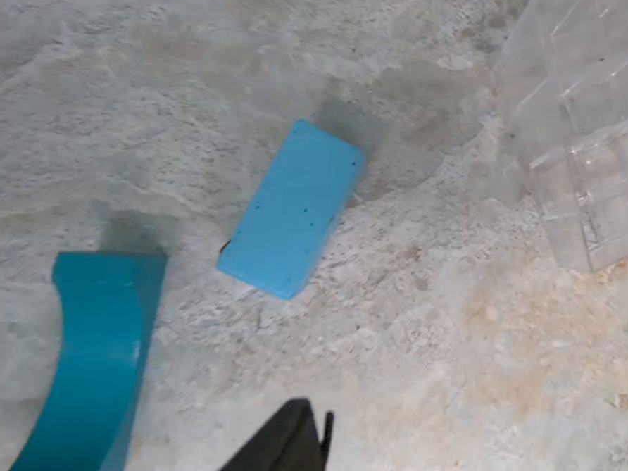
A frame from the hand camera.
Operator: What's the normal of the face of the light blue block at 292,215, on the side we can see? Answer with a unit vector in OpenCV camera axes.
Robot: (-0.12, 0.00, -0.99)
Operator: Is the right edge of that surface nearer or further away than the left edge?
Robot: nearer
